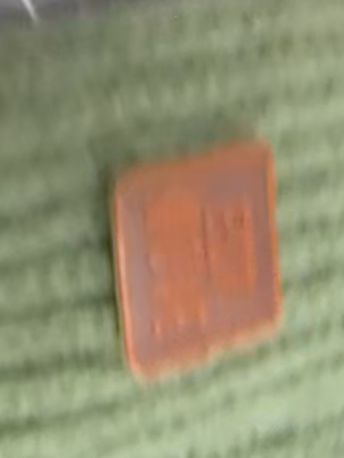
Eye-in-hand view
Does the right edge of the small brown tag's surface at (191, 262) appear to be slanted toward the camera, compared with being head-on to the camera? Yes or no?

no

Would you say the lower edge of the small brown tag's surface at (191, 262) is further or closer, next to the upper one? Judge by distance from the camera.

further

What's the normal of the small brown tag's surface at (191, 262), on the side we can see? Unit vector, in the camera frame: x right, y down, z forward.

(0.54, 0.39, -0.75)

